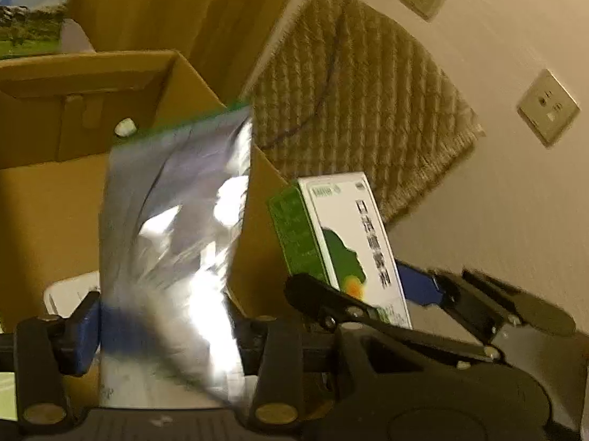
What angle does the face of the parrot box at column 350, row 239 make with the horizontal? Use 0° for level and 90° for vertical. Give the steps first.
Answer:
Normal (right, down, forward): (0.59, -0.32, -0.74)
Up: (0.51, -0.56, -0.65)
Result: 16°
